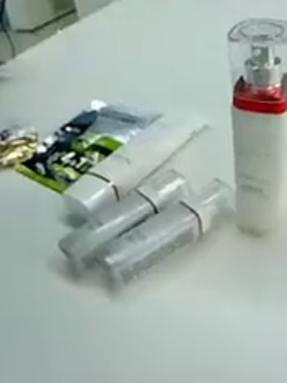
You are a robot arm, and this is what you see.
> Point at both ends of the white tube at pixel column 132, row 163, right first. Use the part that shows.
column 196, row 112 and column 67, row 212
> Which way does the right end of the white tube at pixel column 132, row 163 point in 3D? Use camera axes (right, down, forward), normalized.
x=0.60, y=-0.54, z=0.59
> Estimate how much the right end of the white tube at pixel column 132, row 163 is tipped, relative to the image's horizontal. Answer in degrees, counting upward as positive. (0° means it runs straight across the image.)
38
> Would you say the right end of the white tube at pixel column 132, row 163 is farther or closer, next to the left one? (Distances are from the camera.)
Farther.
